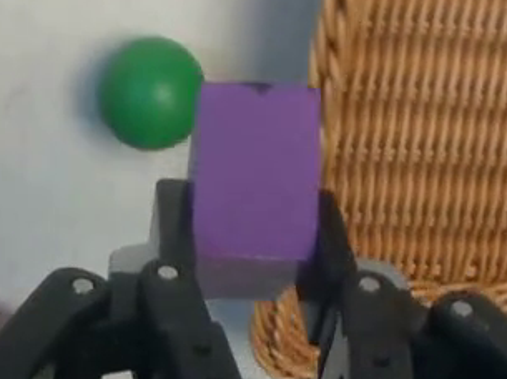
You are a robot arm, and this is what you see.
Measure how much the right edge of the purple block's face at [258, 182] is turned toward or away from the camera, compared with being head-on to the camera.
away by 10 deg

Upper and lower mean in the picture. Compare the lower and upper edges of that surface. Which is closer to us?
lower

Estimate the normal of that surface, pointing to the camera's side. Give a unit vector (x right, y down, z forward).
[0.15, -0.36, -0.92]

